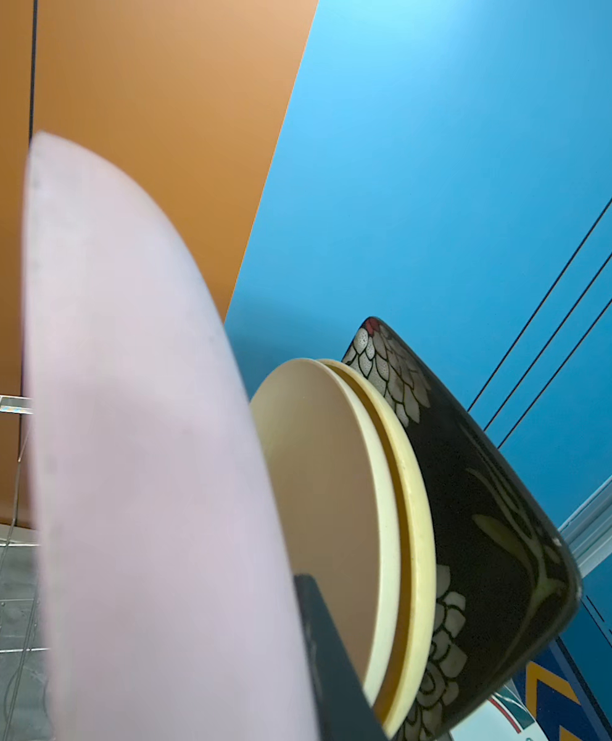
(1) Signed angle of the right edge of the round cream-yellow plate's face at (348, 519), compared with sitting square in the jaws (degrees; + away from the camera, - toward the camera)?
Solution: -67
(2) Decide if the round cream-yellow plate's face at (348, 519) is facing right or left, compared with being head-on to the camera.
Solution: Left.
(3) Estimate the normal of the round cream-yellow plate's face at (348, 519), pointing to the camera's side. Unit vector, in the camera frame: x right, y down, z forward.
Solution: x=-0.87, y=-0.19, z=-0.45
